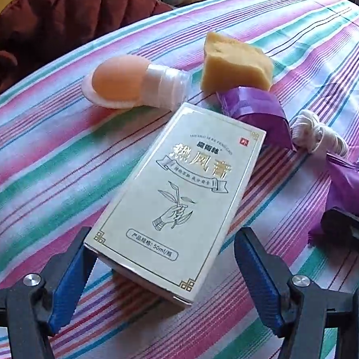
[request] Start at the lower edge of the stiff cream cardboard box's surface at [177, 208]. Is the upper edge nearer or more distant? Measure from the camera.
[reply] more distant
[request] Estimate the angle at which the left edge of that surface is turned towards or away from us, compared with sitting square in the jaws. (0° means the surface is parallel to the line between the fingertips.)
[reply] 2 degrees away from us
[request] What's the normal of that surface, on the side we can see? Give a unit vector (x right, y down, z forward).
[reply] (0.03, -0.51, -0.86)
